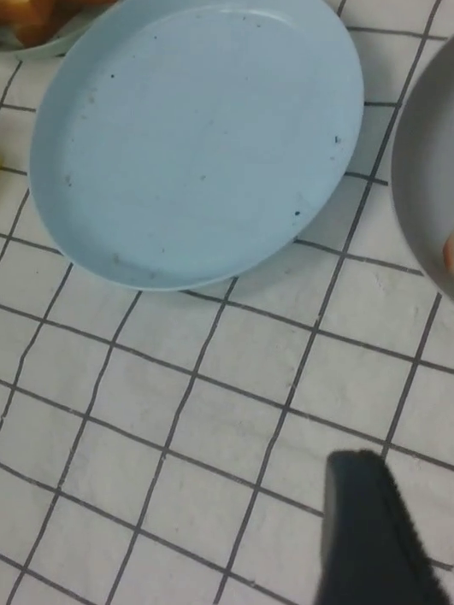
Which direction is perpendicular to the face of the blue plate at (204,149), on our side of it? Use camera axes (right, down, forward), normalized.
x=-0.31, y=-0.32, z=-0.90
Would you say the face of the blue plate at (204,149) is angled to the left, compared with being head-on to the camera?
Yep
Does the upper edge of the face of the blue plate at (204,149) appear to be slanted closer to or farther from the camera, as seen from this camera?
Farther
